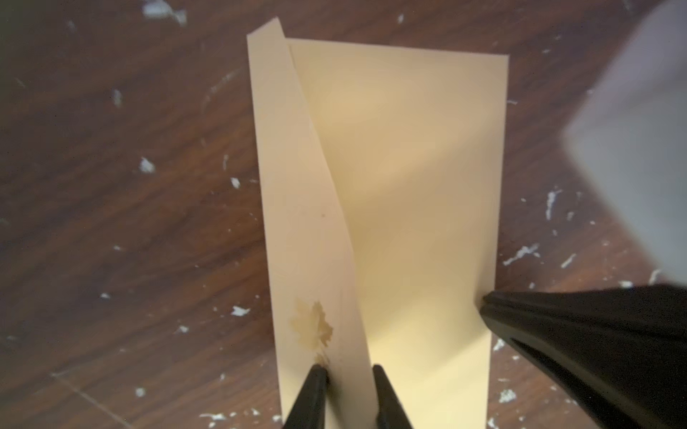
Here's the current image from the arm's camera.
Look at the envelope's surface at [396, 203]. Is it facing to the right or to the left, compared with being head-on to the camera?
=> right
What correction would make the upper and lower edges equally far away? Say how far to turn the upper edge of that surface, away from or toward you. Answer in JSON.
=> {"turn": "away", "degrees": 4}
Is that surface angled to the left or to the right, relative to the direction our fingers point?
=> right
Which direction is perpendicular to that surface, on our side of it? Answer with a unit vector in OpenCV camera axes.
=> [0.16, 0.10, -0.98]
